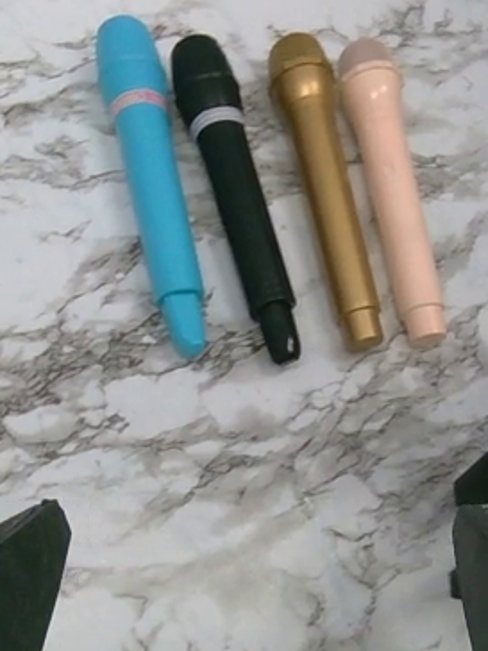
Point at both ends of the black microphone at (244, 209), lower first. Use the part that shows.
(291, 361) and (190, 36)
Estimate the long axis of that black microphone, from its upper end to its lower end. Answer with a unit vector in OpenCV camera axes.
[0.27, 0.90, -0.33]
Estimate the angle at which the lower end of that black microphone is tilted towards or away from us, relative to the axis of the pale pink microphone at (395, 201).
2° away
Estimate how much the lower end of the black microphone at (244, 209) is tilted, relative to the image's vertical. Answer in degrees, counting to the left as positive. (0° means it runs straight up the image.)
-17
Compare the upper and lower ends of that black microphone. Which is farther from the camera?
Upper
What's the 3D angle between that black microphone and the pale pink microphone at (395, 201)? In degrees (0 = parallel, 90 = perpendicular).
7°
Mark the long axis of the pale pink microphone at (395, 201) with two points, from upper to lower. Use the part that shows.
(358, 40) and (429, 346)
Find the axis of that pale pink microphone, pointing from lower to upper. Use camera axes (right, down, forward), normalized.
[-0.16, -0.92, 0.36]
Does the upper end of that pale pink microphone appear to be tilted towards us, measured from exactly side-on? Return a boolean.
False
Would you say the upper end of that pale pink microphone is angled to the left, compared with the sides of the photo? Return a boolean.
True
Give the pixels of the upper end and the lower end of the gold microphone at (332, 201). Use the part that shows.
(293, 33) and (366, 349)
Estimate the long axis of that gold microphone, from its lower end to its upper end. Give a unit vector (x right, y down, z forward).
[-0.17, -0.92, 0.36]
